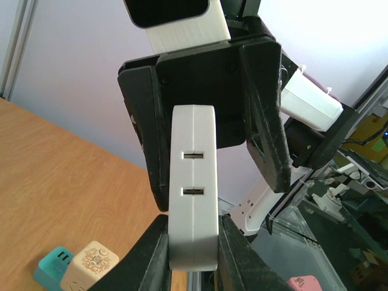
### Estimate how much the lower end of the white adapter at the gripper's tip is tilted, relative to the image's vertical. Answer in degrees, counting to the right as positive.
0

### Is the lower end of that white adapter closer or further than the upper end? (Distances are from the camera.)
Closer.

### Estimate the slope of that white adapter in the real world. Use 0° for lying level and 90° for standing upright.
35°.

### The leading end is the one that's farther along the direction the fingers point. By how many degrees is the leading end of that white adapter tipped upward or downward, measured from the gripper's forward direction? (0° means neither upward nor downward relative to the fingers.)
38° up.

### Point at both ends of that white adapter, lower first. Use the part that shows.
<192, 271> and <193, 105>

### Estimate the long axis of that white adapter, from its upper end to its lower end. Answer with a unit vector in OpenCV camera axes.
x=0.00, y=0.90, z=-0.43

